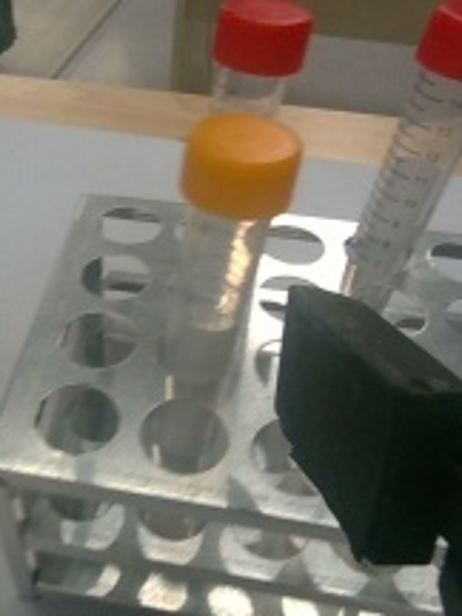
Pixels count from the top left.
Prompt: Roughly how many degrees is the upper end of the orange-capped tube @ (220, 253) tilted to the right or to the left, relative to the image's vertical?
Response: 14 deg right

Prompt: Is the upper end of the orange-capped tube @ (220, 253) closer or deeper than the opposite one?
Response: Closer

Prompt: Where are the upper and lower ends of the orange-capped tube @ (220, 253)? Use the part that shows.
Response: (255, 115) and (187, 382)

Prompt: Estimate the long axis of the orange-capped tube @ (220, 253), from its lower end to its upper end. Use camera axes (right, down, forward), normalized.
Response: x=0.20, y=-0.71, z=-0.67

